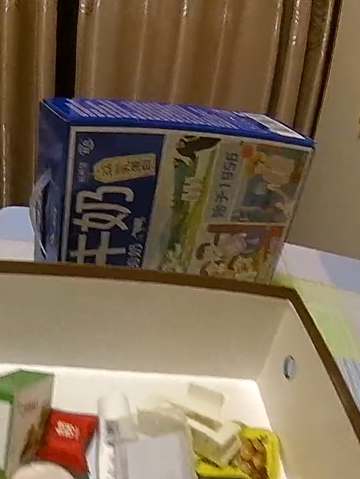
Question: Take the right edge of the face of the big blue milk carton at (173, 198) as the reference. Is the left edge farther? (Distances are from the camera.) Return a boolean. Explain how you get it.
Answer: Normal (right, down, forward): [0.44, 0.49, -0.76]
Result: False

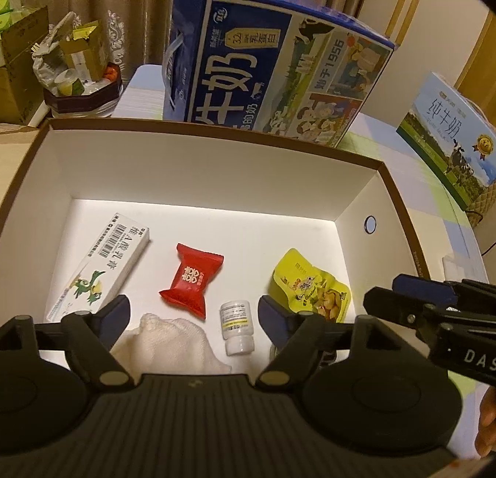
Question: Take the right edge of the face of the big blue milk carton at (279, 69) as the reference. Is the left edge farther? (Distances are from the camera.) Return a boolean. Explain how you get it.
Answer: Normal (right, down, forward): [0.36, 0.86, -0.36]
Result: False

